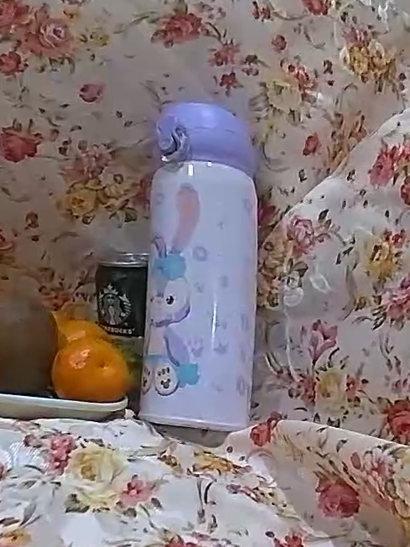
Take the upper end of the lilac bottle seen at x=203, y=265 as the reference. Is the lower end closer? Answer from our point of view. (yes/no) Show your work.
Ends: lower x=188, y=428; upper x=207, y=103
Axis, upper to lower (right, down, forward): [-0.09, 0.97, -0.22]
Result: yes

